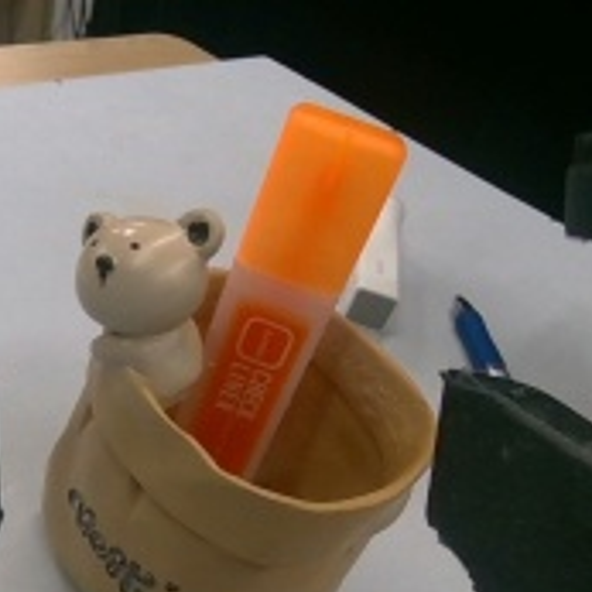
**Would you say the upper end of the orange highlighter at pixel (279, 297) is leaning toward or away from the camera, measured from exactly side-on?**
Toward the camera.

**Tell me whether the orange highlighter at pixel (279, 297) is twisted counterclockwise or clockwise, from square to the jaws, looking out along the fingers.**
Clockwise.

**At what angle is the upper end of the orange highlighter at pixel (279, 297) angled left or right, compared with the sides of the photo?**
Right by 21 degrees.

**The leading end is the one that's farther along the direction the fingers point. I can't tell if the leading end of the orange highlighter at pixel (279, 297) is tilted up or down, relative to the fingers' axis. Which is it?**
Down.

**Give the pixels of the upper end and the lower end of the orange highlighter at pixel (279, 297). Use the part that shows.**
(350, 115) and (215, 464)

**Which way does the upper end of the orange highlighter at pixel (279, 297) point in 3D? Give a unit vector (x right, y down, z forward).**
[0.34, -0.87, -0.37]

